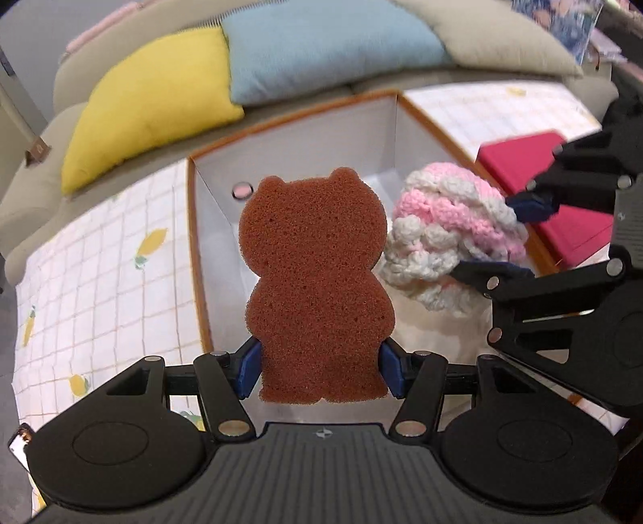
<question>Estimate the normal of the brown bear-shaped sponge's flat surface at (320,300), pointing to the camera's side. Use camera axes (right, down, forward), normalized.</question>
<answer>(-0.01, 0.12, -0.99)</answer>
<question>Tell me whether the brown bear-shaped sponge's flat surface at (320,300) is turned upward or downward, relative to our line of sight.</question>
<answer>down</answer>
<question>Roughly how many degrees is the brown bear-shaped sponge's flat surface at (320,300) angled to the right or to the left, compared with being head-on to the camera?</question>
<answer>1° left</answer>
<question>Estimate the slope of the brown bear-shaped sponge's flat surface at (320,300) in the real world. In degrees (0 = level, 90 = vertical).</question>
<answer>37°</answer>
